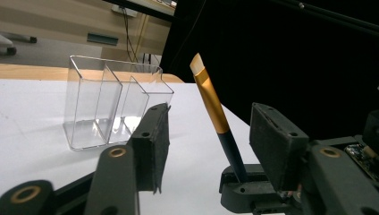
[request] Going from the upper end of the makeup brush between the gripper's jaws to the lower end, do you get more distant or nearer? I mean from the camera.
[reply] more distant
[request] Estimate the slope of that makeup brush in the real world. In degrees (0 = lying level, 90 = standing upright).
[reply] 46 degrees
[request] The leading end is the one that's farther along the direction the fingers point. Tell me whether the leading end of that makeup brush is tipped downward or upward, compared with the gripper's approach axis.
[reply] down
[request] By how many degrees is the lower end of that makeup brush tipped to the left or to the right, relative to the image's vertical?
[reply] 22 degrees right
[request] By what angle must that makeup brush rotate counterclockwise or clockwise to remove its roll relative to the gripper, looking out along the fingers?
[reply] turn it 23 degrees CW
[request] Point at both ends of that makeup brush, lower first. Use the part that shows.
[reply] <244, 182> and <192, 55>
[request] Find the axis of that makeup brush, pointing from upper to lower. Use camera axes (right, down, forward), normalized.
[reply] x=0.38, y=0.77, z=0.52
